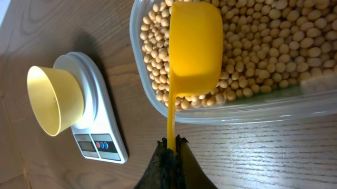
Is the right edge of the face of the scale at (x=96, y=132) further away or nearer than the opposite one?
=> Nearer.
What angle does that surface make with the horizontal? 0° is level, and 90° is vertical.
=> 7 degrees.
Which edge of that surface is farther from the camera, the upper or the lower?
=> Lower.
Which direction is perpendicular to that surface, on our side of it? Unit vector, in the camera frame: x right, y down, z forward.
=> (-0.53, 0.31, -0.79)
